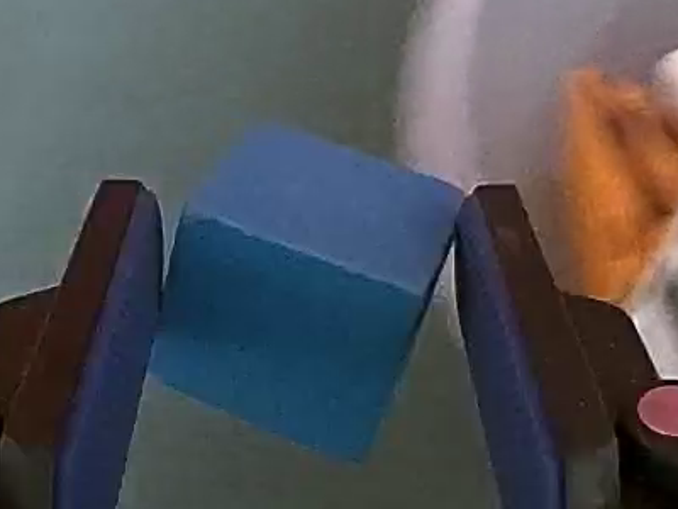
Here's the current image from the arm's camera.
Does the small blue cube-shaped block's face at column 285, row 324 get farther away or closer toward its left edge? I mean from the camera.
farther away
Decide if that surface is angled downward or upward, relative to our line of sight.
downward
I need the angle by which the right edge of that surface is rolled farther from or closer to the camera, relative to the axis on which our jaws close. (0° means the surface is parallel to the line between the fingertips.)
closer to the camera by 19 degrees
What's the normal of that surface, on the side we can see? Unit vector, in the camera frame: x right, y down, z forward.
(-0.28, 0.39, -0.88)
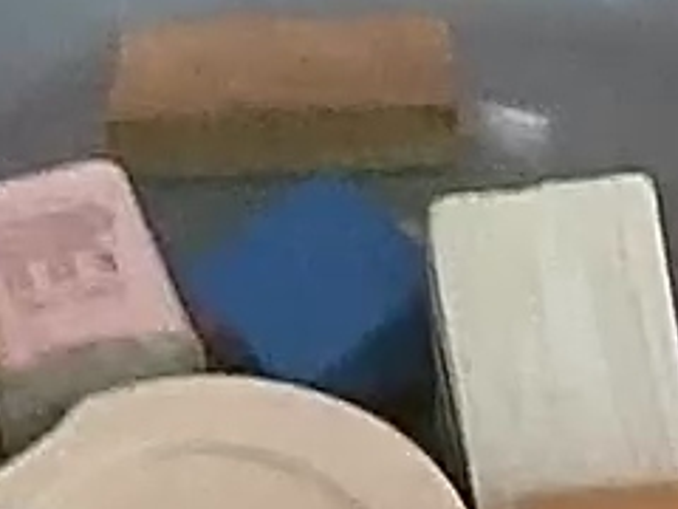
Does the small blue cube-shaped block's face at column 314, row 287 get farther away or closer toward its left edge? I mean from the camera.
farther away
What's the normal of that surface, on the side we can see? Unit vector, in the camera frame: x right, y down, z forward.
(-0.19, -0.63, -0.75)
